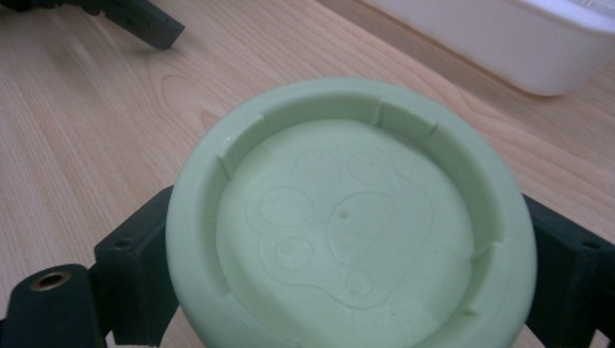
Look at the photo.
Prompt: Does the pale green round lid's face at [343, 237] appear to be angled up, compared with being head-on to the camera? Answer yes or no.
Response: yes

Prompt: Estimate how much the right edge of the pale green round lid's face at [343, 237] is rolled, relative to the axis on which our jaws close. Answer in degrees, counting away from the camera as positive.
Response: -1

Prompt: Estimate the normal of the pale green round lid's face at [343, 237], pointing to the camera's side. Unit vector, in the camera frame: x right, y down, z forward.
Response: (-0.01, -0.47, -0.88)

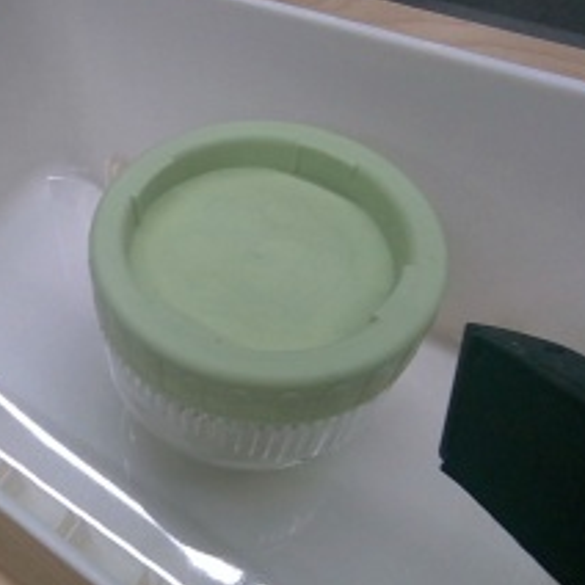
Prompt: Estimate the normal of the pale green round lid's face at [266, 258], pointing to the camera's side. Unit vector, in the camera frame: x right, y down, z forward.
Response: (0.16, -0.59, -0.79)

